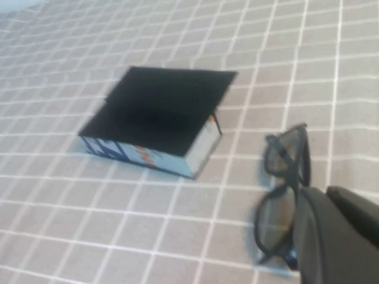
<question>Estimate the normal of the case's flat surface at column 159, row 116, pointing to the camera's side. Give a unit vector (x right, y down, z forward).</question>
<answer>x=-0.33, y=-0.65, z=-0.68</answer>
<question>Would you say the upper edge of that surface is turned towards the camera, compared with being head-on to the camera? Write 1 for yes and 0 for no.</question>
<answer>0</answer>
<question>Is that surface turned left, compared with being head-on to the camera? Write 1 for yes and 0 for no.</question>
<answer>1</answer>
